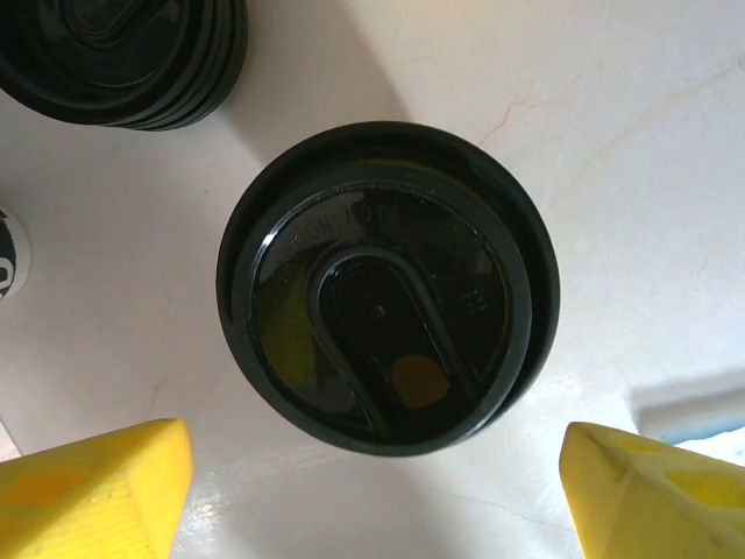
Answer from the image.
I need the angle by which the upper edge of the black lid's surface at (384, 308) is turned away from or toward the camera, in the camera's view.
21 degrees toward
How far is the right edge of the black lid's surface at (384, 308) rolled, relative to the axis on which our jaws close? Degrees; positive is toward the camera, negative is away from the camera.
9
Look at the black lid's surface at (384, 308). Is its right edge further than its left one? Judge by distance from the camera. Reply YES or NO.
NO
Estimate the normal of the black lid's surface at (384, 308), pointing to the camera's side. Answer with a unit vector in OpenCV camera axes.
x=-0.16, y=0.29, z=-0.94
